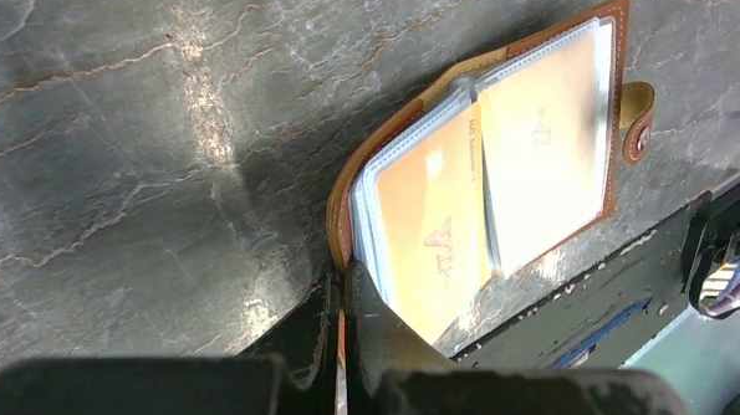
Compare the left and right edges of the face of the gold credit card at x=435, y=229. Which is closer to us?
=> left
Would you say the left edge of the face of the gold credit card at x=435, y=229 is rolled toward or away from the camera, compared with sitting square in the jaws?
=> toward
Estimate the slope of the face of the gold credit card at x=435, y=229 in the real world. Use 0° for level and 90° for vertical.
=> 10°
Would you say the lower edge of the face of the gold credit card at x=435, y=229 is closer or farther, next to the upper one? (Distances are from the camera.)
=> farther
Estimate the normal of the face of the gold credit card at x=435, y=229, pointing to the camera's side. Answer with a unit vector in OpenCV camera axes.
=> x=0.72, y=0.28, z=-0.64
